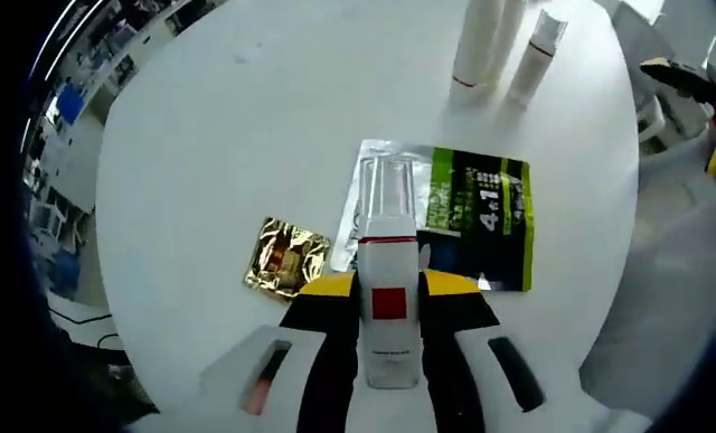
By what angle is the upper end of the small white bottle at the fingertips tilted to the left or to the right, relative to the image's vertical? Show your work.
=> Ends: upper (387, 156); lower (390, 389)
Result: to the left by 1°
